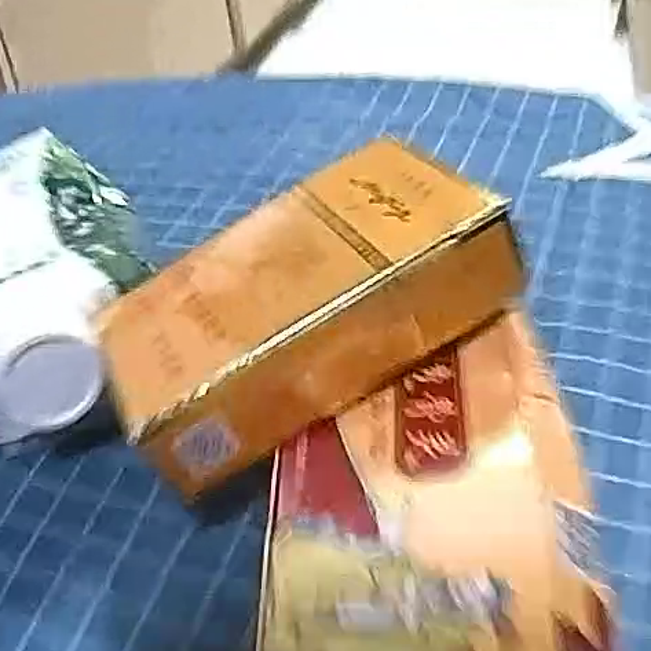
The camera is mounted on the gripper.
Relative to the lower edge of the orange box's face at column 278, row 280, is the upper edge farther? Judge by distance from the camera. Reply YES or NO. YES
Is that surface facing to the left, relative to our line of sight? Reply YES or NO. YES
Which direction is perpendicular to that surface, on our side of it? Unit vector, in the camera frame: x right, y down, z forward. [-0.35, -0.70, -0.63]
